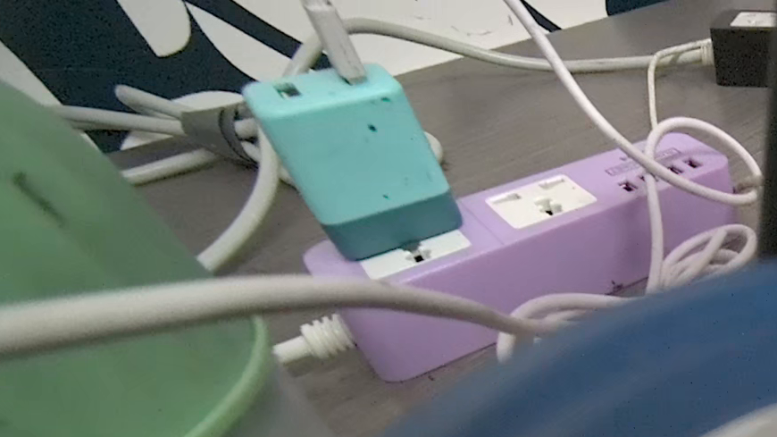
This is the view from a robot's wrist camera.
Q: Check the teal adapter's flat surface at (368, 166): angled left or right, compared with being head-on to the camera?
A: right
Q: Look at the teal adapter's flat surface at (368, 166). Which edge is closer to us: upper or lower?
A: the upper edge
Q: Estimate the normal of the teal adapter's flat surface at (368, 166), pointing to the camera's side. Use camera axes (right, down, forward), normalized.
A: [0.19, 0.30, -0.93]
